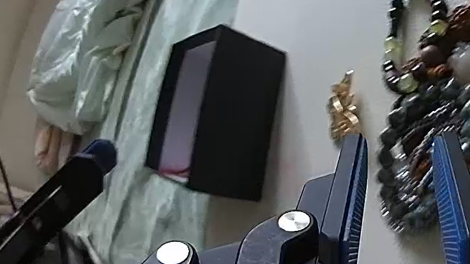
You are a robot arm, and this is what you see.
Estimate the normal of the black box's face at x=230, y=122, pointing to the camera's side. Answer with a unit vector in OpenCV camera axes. [0.49, 0.03, -0.87]
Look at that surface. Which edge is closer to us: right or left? Left.
